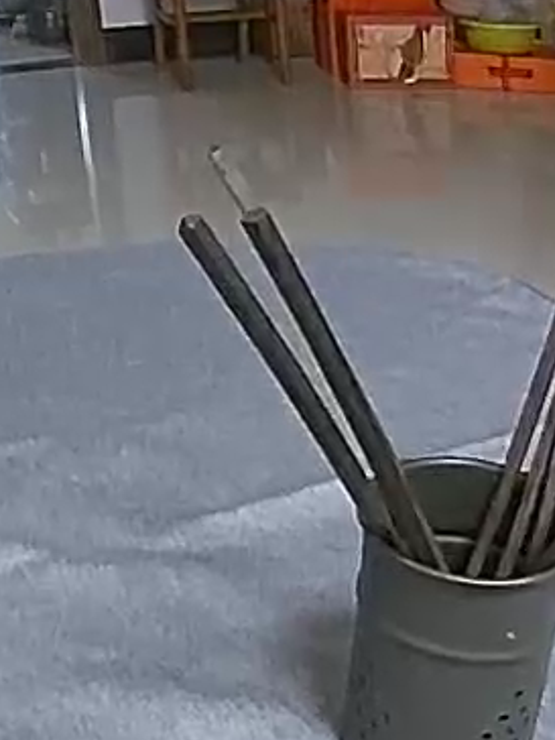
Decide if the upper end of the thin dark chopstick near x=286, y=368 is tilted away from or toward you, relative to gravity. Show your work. Ends: upper x=183, y=218; lower x=382, y=524
Axis, lower to upper (right, down, forward): [-0.47, -0.70, -0.54]
Up: [0.02, -0.93, -0.37]
Result: toward me
